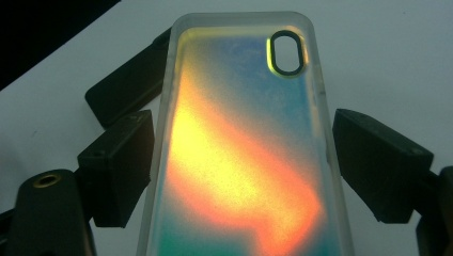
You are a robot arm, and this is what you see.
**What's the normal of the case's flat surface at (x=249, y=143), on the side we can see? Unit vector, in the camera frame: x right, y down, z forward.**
(-0.05, -0.40, -0.92)

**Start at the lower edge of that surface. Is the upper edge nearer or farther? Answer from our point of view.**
Farther

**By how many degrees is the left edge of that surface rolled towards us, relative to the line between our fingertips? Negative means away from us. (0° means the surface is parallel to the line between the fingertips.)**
-3

